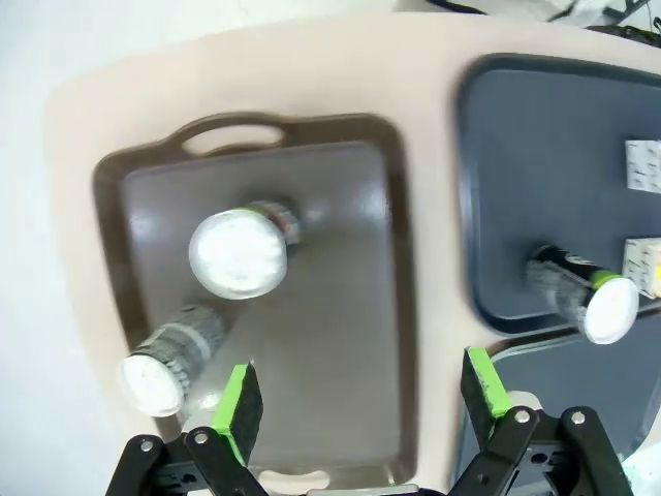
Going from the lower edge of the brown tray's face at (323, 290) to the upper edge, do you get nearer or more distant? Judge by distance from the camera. Nearer.
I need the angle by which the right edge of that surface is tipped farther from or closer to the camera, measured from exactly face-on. 3 degrees closer.
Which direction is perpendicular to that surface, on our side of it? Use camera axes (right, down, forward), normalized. x=-0.03, y=0.23, z=-0.97
